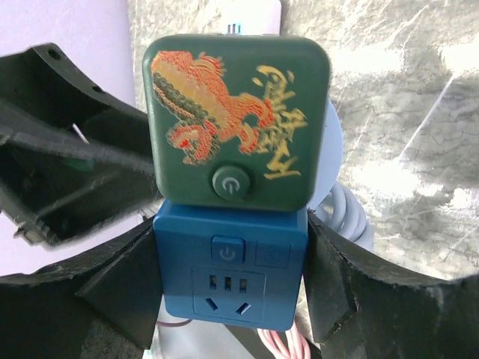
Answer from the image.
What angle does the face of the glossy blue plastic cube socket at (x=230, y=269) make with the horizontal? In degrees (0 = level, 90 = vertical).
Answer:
45°
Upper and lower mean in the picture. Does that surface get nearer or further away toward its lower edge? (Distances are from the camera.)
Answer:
further away
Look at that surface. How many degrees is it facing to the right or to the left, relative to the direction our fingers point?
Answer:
left by 7°
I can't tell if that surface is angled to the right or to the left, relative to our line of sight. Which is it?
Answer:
left
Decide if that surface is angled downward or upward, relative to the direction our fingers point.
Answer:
up
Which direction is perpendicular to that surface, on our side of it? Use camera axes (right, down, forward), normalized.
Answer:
(-0.14, 0.42, -0.90)
